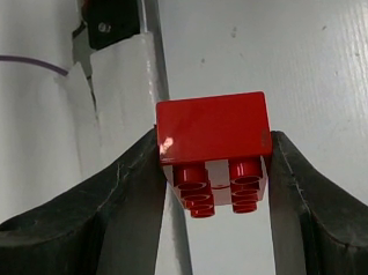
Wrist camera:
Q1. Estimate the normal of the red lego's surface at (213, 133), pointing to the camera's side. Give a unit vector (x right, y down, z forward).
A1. x=-0.12, y=-0.30, z=-0.95

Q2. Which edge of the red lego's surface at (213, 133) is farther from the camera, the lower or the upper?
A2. The upper edge.

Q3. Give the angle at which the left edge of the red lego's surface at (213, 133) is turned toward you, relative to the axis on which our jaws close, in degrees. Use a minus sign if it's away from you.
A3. 0

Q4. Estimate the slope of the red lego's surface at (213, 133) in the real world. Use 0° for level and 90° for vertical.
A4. 39 degrees.

